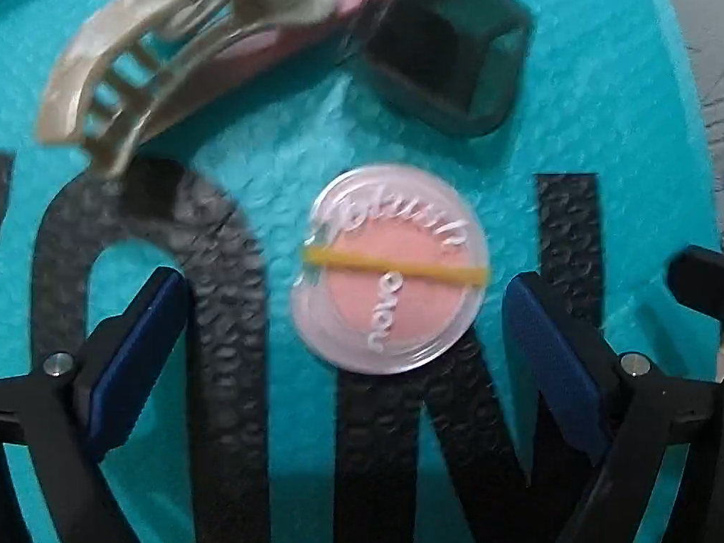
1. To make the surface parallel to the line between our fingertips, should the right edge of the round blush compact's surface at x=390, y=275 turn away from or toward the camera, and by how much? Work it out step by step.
Normal (right, down, forward): x=0.07, y=0.07, z=-1.00
Line between the fingertips: x=1.00, y=0.00, z=0.06
Result: 0°
